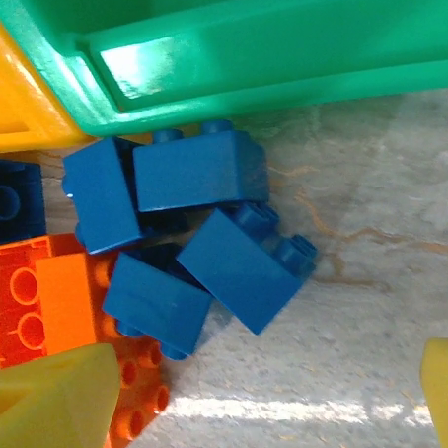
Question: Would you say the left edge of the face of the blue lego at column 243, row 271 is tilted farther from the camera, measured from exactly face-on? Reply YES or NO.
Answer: YES

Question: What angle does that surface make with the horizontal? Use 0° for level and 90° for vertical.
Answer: 1°

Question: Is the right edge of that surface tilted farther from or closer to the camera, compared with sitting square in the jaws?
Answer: closer to the camera

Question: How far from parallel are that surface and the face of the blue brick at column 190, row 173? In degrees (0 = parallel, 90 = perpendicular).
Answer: 1°

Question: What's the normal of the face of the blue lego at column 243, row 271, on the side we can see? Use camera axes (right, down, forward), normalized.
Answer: (-0.33, 0.05, -0.94)

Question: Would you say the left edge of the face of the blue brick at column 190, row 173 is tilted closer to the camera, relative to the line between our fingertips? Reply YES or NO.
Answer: NO

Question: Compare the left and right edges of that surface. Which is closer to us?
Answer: the right edge

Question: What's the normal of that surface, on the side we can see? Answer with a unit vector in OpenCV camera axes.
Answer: (-0.34, 0.04, -0.94)

